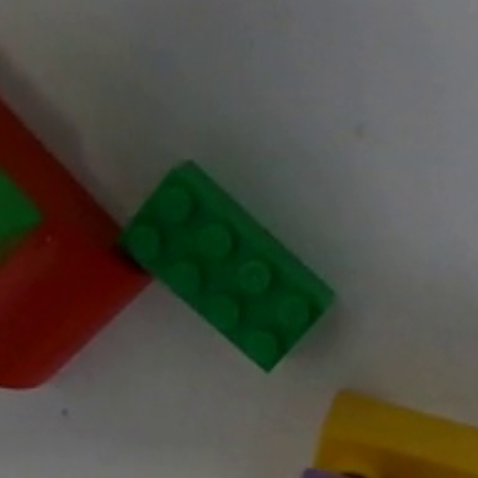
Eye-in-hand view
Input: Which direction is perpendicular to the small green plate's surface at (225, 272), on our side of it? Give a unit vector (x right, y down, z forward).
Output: [-0.21, 0.19, -0.96]
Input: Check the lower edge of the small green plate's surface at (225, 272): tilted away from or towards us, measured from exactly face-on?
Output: away from us
